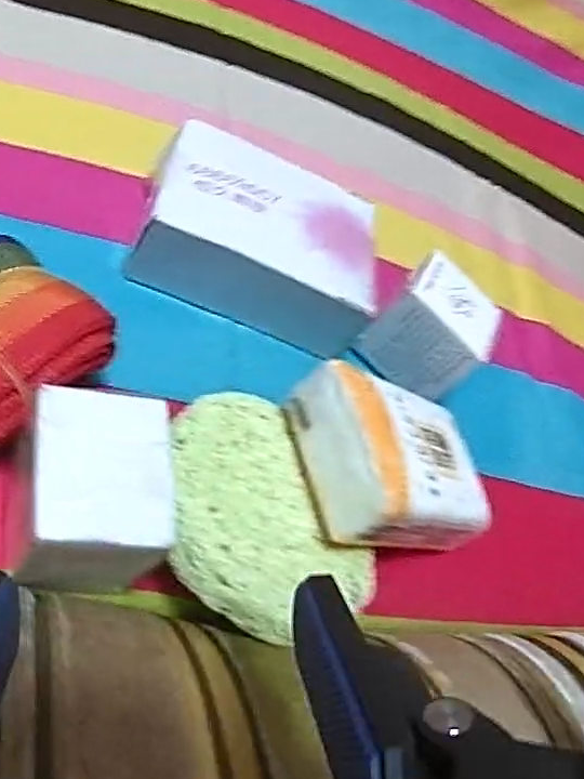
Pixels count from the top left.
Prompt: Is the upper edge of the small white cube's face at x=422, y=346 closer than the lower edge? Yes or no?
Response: Yes.

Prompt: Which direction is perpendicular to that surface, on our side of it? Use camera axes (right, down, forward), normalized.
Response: (-0.38, 0.57, -0.73)

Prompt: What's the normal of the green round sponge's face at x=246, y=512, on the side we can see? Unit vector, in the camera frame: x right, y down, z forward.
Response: (0.51, -0.61, -0.61)

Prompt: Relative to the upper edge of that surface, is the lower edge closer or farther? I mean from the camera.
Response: Closer.

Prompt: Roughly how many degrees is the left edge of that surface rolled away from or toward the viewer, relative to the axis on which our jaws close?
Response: Toward by 21 degrees.

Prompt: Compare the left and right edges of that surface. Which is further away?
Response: Right.

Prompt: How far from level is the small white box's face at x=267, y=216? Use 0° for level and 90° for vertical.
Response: 2 degrees.

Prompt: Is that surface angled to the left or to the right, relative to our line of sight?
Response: Right.

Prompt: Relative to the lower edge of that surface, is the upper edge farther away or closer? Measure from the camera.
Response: Farther away.

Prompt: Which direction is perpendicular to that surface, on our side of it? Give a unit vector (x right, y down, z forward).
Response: (0.48, -0.46, -0.75)

